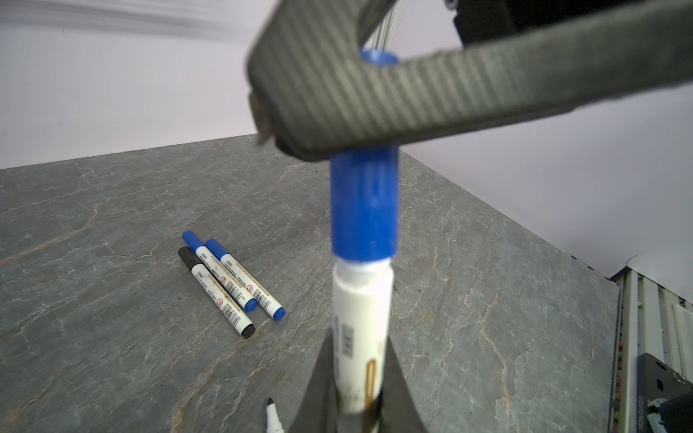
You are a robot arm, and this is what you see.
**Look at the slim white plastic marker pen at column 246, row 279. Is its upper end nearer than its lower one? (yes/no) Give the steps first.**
Ends: upper column 207, row 239; lower column 282, row 317
Axis, lower to upper (right, down, forward): [-0.77, -0.50, 0.40]
Result: No.

